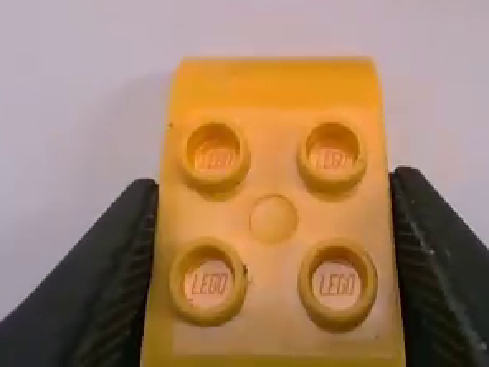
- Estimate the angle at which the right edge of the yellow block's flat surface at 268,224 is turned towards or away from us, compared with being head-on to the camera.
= 2 degrees towards us
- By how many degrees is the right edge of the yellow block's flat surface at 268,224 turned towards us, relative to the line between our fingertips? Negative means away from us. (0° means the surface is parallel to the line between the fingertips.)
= 1
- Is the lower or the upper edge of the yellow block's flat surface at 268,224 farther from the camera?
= The upper edge
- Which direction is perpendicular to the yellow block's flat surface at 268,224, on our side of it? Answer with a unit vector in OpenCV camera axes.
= (-0.06, -0.34, -0.94)
